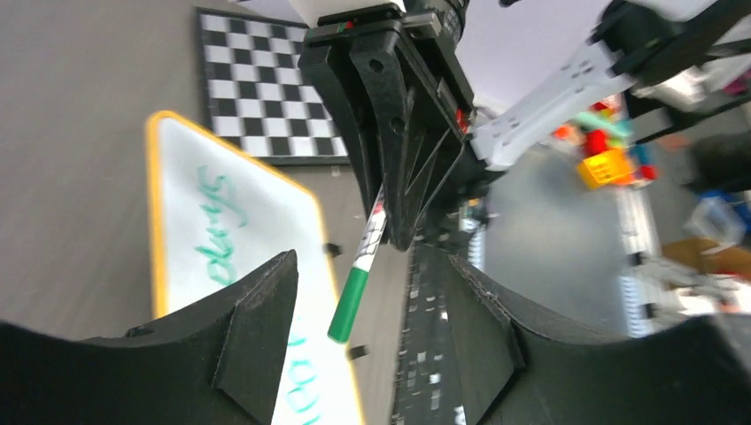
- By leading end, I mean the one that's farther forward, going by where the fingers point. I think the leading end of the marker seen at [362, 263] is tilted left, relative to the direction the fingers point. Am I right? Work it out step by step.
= Ends: upper [387, 188]; lower [336, 341]
Axis, lower to upper (right, down, forward): [0.31, -0.92, 0.23]
Fingers: [0.00, -0.76, 0.65]
Result: no
